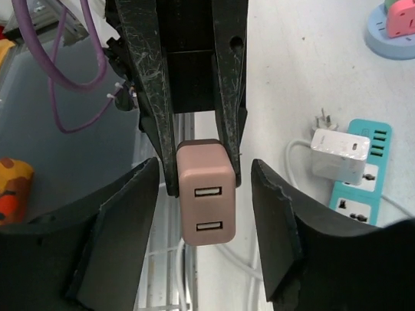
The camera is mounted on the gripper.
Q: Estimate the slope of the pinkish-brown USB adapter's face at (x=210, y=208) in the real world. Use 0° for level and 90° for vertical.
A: 55°
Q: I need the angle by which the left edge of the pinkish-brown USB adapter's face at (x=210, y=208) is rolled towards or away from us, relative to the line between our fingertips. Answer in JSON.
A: {"direction": "towards", "degrees": 5}
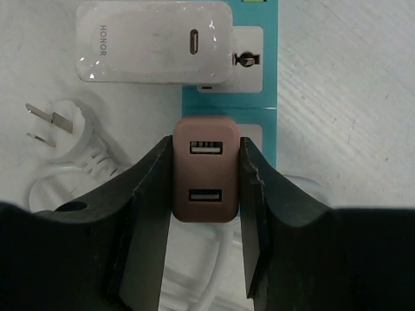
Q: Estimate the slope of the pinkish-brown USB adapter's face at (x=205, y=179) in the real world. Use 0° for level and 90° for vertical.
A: 2°
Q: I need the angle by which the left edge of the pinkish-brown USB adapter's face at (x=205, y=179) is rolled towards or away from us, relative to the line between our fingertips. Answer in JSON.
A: {"direction": "none", "degrees": 0}
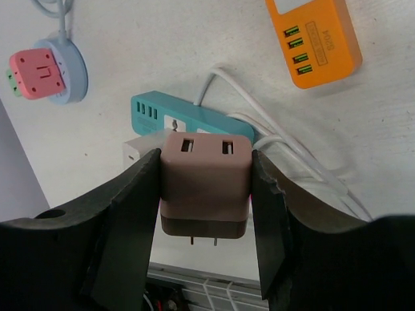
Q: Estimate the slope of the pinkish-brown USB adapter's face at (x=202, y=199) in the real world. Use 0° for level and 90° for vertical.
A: 32°
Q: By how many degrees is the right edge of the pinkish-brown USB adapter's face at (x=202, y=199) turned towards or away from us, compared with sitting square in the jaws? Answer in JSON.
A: {"direction": "towards", "degrees": 2}
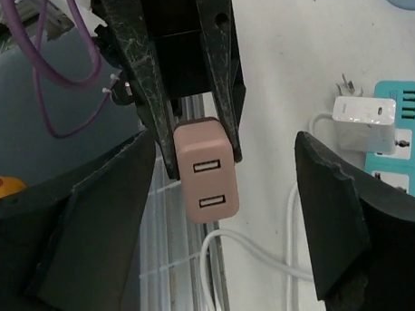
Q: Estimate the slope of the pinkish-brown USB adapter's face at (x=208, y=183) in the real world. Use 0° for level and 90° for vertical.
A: 55°
